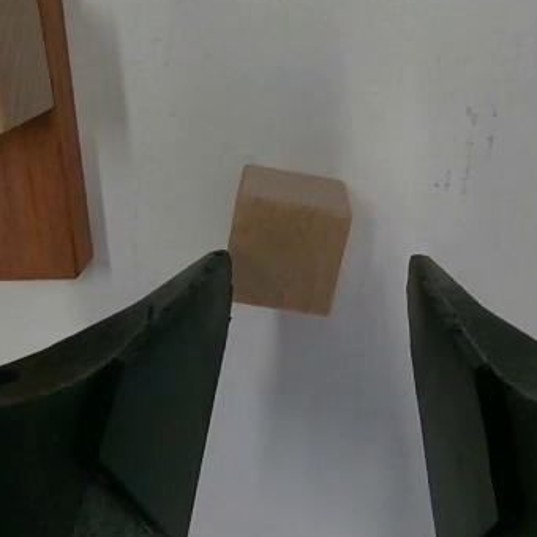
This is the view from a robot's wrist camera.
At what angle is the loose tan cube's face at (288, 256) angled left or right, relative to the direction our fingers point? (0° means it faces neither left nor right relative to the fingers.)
Right by 5°
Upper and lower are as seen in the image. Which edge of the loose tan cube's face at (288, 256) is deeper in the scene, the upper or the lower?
The lower edge
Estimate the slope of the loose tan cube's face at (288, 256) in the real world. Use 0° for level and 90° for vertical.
1°
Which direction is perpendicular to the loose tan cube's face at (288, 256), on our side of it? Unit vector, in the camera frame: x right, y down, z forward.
(-0.04, 0.42, -0.91)
